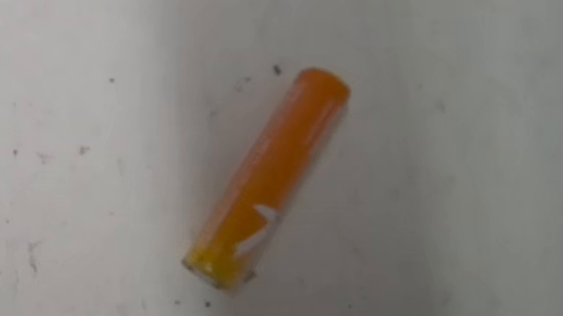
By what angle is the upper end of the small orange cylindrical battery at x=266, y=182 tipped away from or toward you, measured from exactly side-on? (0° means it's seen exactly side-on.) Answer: 18 degrees away
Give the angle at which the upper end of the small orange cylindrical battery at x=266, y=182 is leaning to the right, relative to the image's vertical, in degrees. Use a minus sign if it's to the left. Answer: 31
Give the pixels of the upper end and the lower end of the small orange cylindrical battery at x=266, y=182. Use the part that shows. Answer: x=331, y=74 and x=207, y=280
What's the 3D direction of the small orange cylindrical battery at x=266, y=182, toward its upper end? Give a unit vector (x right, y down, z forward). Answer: x=0.46, y=-0.82, z=0.34
